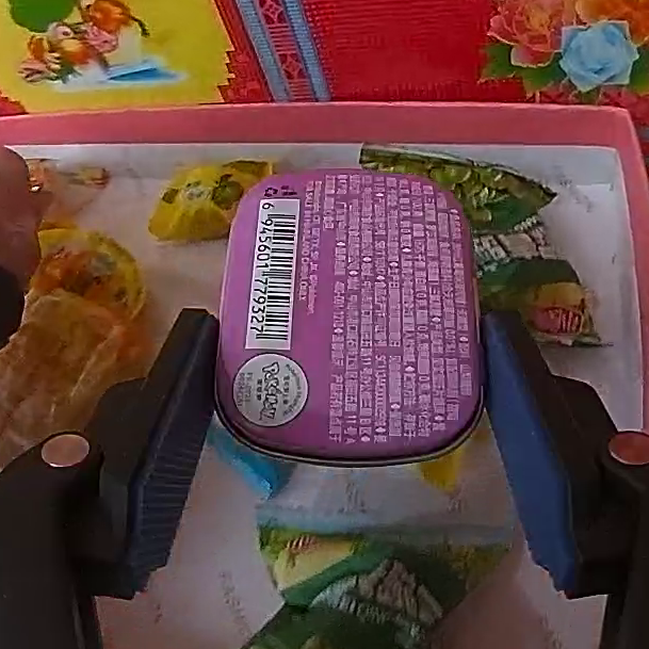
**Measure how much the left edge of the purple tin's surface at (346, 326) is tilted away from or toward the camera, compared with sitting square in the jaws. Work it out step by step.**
Normal (right, down, forward): (-0.03, -0.37, -0.93)
Line between the fingertips: (1.00, 0.01, -0.04)
Result: 0°.

